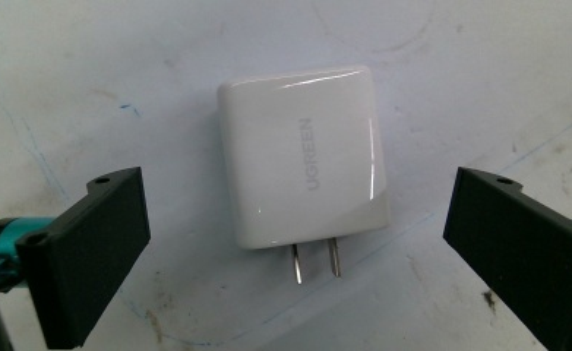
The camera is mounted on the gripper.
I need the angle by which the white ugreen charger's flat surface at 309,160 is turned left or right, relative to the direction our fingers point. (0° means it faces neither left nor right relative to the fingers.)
4 degrees right

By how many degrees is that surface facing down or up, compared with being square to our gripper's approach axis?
18 degrees up

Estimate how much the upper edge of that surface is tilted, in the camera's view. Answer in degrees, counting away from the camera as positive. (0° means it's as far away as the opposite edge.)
3

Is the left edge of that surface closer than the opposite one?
yep

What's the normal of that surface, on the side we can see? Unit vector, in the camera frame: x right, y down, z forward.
[0.12, 0.00, -0.99]

